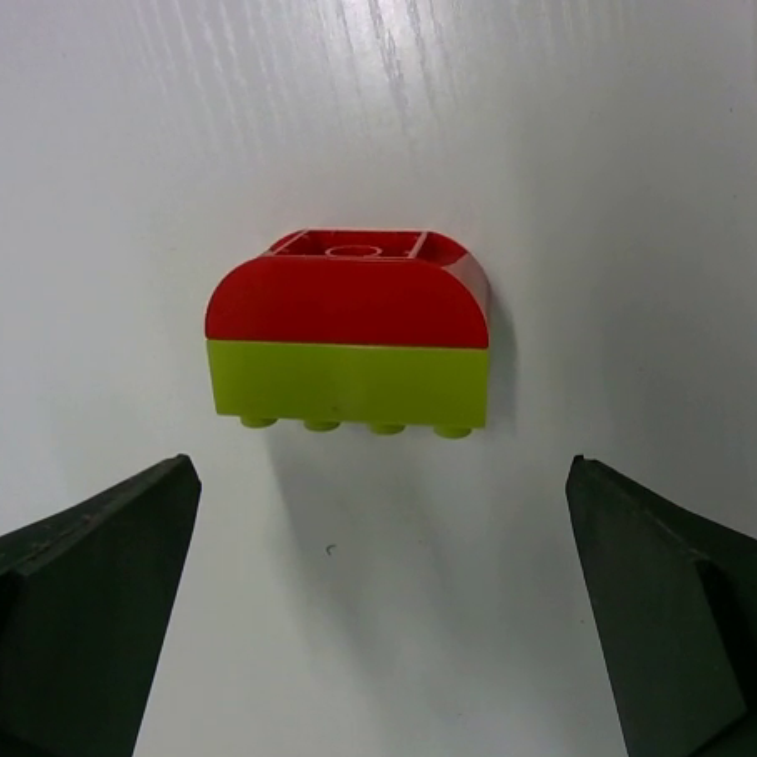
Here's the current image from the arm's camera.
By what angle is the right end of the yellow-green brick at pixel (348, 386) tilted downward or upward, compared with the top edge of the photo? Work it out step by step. Ends: right (487, 393); left (205, 378)
Result: 3 degrees down.
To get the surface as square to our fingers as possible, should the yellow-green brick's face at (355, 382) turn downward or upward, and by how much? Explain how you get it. Normal (right, down, forward): x=-0.18, y=0.41, z=-0.89
Fingers: x=0.02, y=-0.75, z=0.66
Result: Turn it 24 degrees down.
